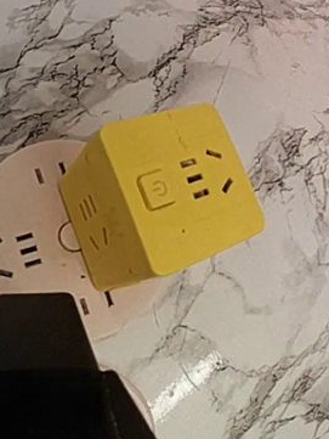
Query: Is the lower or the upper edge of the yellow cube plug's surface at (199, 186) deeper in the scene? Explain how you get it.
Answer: Normal (right, down, forward): (0.47, -0.23, -0.85)
Result: Upper.
